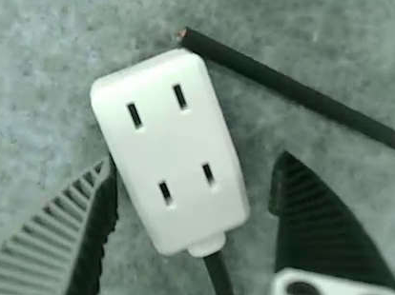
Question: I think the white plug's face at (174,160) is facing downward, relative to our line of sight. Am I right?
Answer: Yep.

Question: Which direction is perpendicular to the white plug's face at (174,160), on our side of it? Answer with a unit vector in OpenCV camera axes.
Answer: x=0.17, y=0.37, z=-0.91

